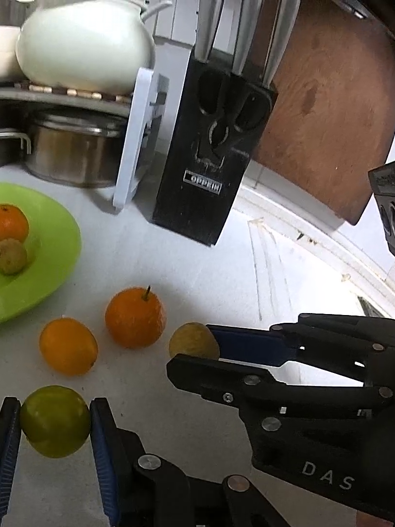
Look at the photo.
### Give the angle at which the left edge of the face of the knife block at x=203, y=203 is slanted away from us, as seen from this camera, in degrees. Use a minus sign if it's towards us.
-2

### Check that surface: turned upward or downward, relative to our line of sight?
downward

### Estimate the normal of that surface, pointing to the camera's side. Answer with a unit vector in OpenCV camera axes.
x=-0.01, y=0.41, z=-0.91

